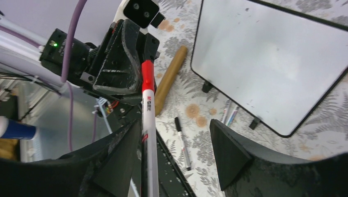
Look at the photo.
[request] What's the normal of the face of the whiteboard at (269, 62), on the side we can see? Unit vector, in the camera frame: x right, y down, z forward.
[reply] [-0.79, 0.34, -0.51]
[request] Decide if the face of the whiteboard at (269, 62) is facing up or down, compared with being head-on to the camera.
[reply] down
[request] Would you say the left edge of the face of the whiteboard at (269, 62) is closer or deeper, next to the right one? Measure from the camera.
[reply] deeper
